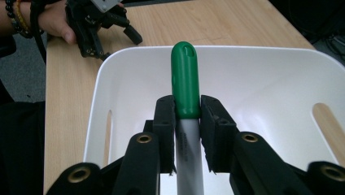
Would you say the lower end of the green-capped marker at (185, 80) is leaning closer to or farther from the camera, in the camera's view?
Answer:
Closer to the camera.
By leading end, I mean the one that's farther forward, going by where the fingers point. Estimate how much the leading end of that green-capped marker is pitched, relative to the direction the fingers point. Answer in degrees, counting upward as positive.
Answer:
63
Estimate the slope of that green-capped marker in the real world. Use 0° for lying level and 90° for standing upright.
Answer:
21°.
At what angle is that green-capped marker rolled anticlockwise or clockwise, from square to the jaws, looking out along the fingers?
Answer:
3° anticlockwise.
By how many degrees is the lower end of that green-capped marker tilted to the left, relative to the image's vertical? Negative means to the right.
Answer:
-3
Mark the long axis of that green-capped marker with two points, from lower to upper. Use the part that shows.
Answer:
(187, 118) and (183, 41)
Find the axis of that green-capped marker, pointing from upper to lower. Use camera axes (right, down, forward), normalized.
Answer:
(0.04, 0.99, -0.16)
